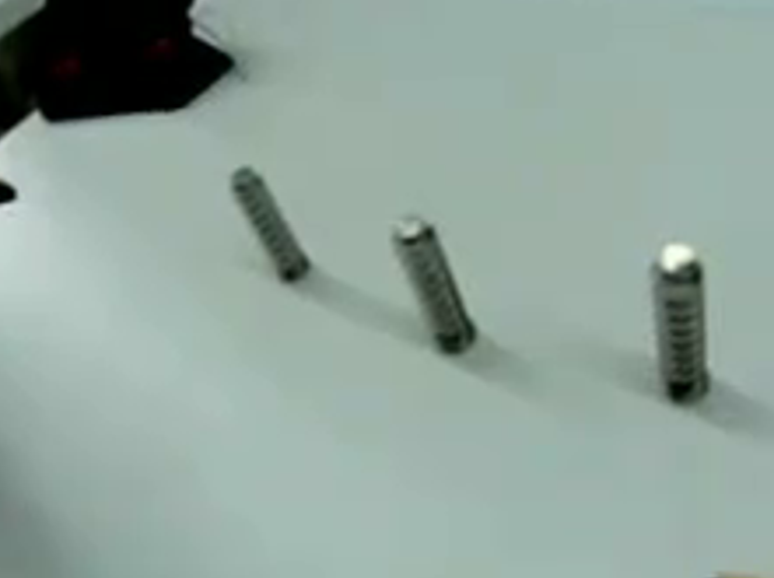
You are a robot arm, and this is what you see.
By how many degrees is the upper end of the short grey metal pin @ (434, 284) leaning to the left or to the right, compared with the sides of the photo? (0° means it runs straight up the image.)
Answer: 21° left.
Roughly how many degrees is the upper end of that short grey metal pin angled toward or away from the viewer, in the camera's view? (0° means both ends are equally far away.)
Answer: 41° toward.
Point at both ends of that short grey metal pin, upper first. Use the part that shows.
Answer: (407, 217) and (460, 352)
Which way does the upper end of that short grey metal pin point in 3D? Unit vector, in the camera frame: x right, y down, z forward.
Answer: x=-0.32, y=-0.71, z=-0.63
